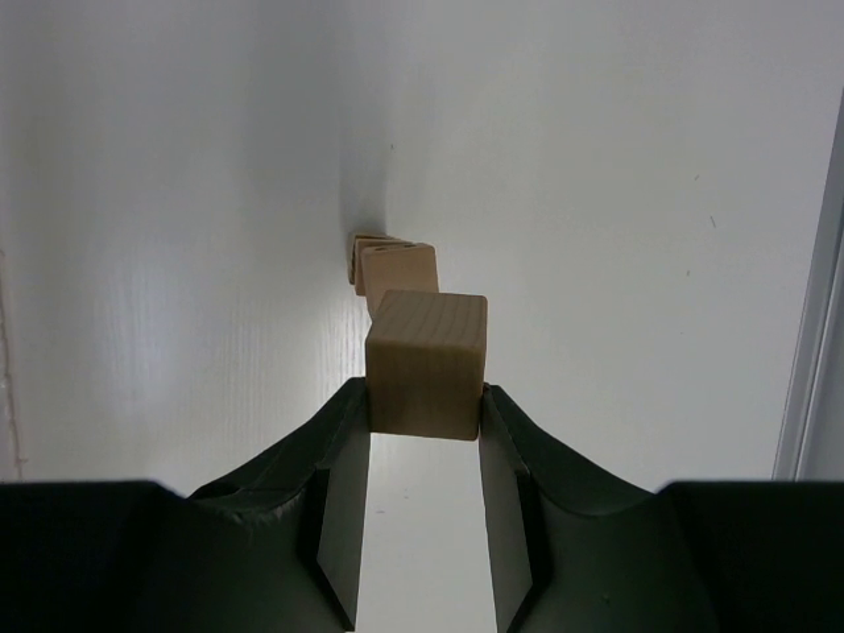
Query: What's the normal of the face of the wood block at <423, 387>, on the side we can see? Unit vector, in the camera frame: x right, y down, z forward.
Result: (-0.09, 0.44, -0.89)
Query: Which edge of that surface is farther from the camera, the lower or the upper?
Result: Lower
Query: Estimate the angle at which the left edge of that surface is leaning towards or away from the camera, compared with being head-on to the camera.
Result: 6° away
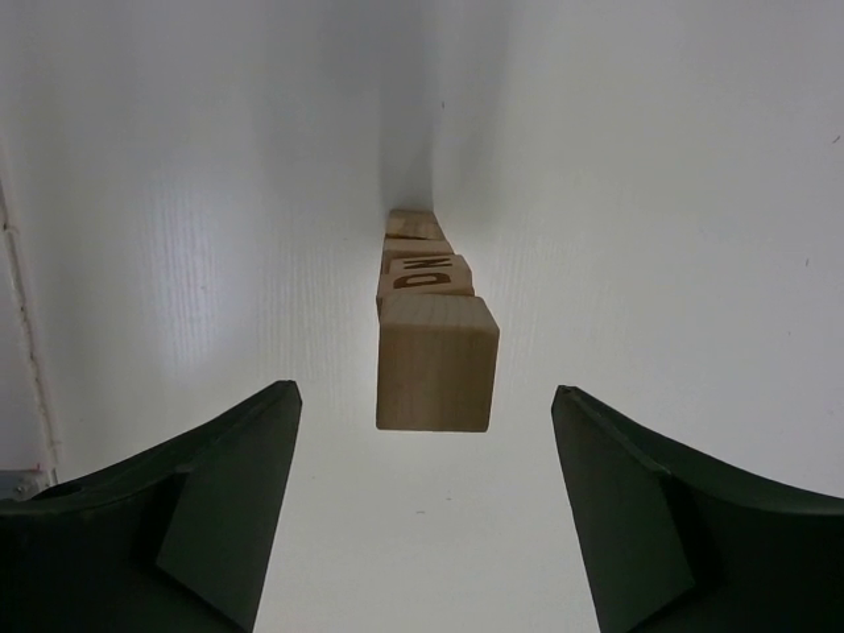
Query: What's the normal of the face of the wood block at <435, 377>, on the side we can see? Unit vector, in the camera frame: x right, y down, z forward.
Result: (0.02, 0.26, -0.96)
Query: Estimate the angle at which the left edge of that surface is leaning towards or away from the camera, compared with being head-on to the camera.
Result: 3° towards
